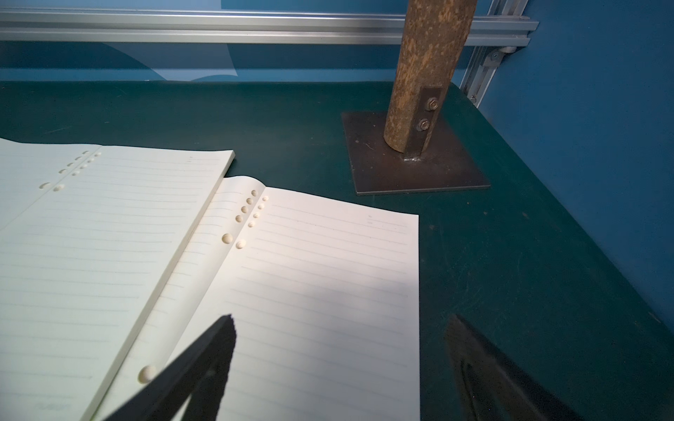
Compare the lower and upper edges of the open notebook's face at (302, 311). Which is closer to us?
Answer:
the lower edge
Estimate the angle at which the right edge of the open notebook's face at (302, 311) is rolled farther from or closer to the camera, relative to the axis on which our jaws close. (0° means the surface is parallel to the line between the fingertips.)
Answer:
3° farther from the camera
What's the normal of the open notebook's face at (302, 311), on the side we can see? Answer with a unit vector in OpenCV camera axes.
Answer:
[0.06, -0.65, -0.76]
